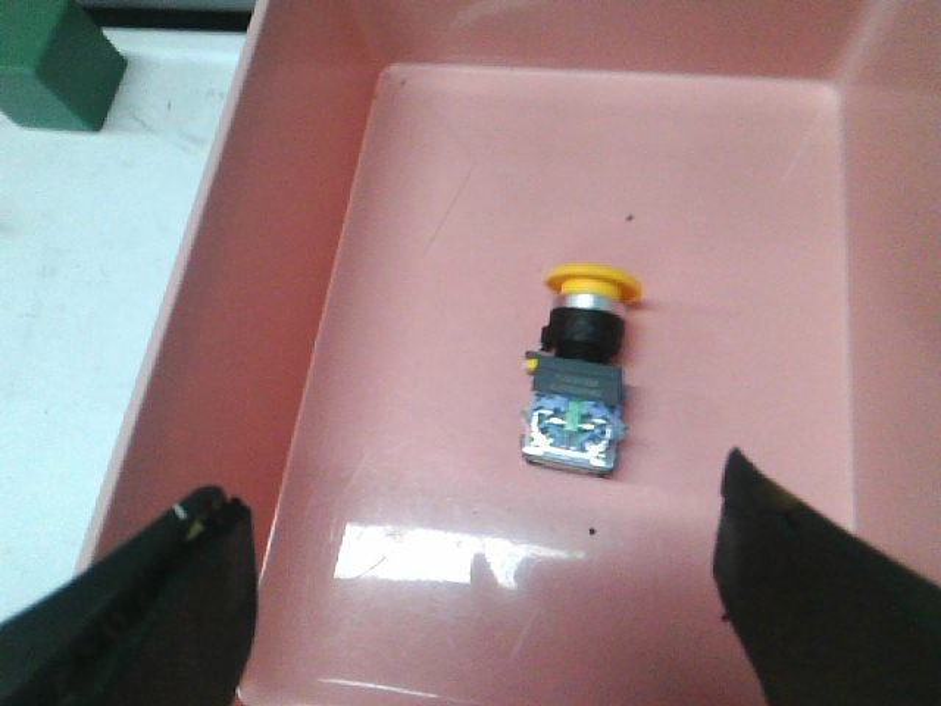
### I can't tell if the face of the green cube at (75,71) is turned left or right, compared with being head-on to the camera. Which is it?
Right.

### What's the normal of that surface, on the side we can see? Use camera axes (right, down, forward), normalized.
[0.96, 0.12, -0.23]

